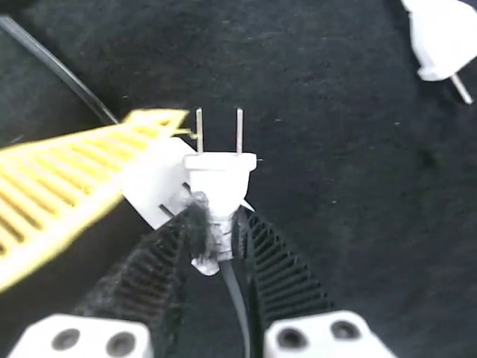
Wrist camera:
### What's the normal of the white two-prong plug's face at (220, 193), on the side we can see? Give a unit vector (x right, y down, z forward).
[-0.02, 0.34, -0.94]

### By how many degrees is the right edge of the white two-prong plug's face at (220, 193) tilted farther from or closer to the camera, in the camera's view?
4 degrees closer to the camera

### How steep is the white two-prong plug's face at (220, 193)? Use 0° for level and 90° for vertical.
3 degrees

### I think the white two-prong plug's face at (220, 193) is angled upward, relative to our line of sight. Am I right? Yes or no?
no

